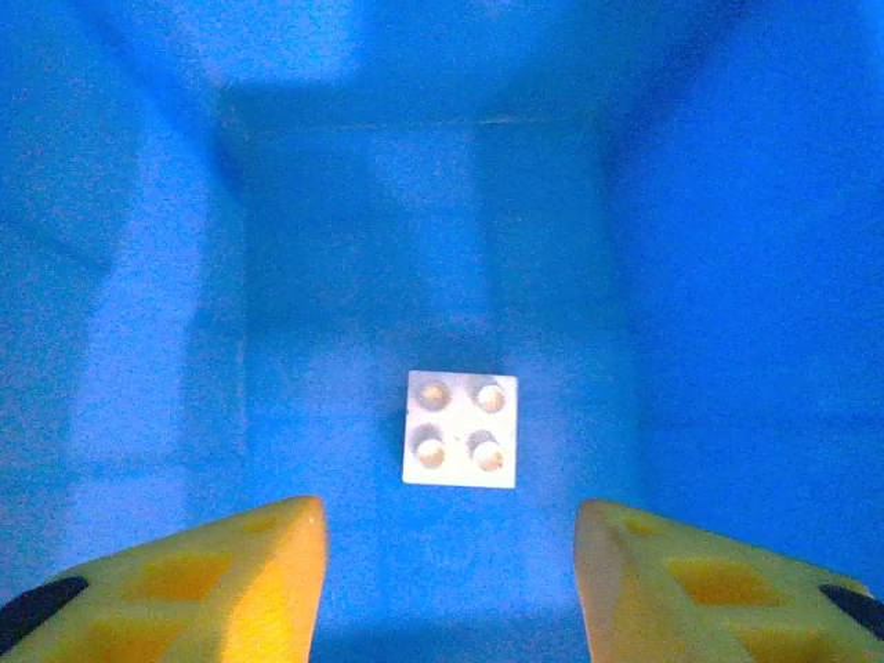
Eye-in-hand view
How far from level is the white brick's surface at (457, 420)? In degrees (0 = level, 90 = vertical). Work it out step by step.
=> Normal (right, down, forward): x=0.04, y=-0.13, z=-0.99
Up: x=0.04, y=-0.13, z=-0.99
Result: 0 deg.
